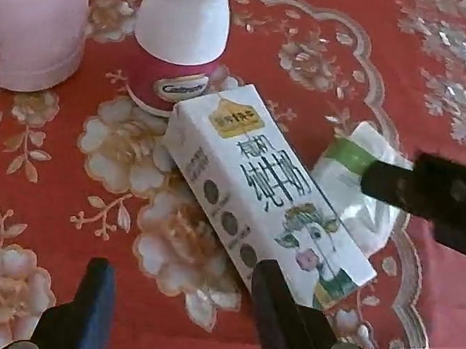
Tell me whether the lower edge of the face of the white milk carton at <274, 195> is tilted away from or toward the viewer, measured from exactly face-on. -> toward
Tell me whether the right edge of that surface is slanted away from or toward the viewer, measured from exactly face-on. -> away
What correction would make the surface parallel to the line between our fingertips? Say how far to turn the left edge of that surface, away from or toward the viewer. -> turn it 12 deg away from the viewer
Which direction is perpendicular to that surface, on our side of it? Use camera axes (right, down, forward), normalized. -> (0.32, -0.51, -0.80)
